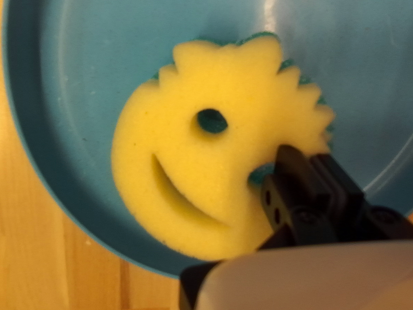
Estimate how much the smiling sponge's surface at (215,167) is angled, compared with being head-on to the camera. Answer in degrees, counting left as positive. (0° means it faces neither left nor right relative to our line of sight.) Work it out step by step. Normal (right, down, forward): (0.03, 0.27, -0.96)
Result: -3
